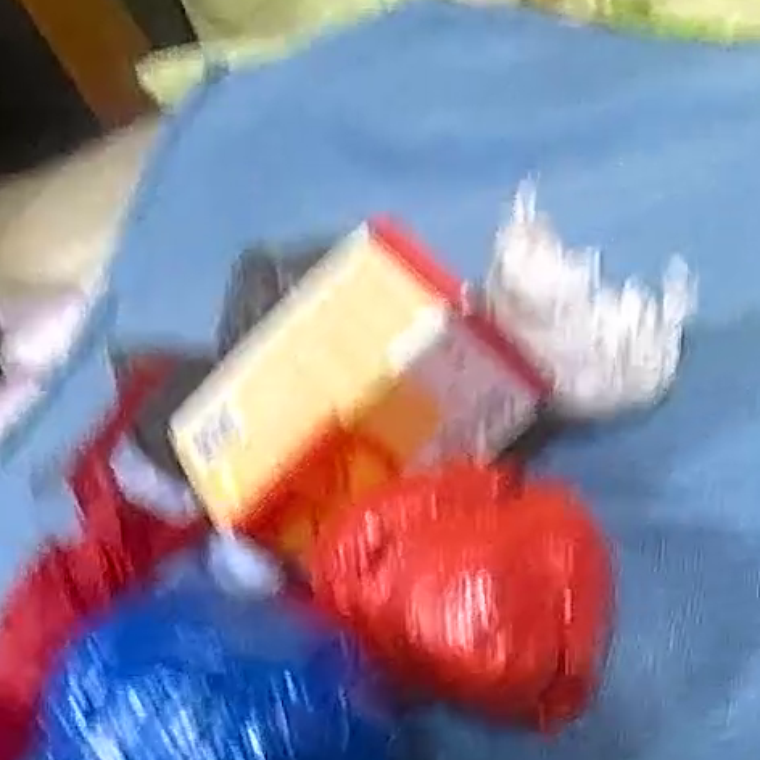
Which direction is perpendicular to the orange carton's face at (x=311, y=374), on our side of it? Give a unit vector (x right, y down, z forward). x=-0.56, y=-0.43, z=-0.71
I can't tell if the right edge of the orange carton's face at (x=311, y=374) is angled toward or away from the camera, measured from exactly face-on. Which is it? Toward.
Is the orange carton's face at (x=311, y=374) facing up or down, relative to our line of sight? Up.
